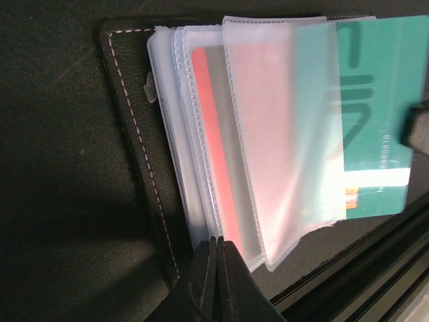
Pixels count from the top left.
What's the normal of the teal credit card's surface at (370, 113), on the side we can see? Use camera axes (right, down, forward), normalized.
x=0.05, y=0.33, z=-0.94
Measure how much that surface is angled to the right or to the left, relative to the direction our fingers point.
To the right by 4 deg.
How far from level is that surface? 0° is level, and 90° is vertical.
33 deg.
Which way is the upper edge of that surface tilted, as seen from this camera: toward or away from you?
Toward me.
